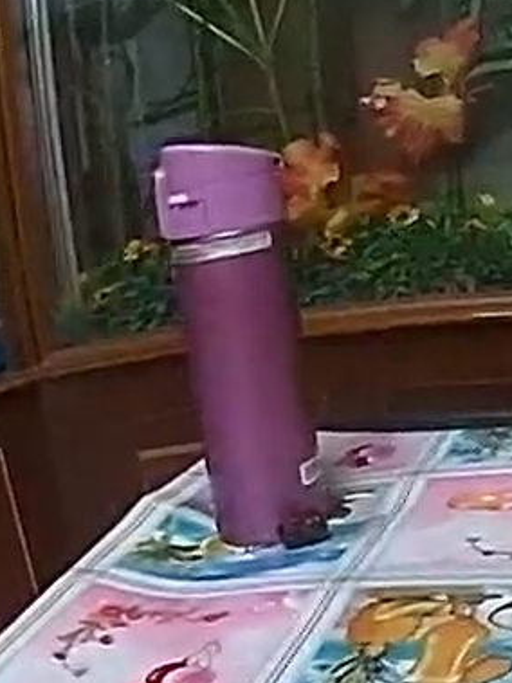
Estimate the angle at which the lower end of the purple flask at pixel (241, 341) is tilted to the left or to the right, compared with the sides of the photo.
10 deg right
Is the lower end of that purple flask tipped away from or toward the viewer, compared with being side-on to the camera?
away
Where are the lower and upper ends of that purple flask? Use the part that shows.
(280, 551) and (209, 133)
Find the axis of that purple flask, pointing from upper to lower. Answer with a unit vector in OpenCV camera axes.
x=0.19, y=0.97, z=0.17
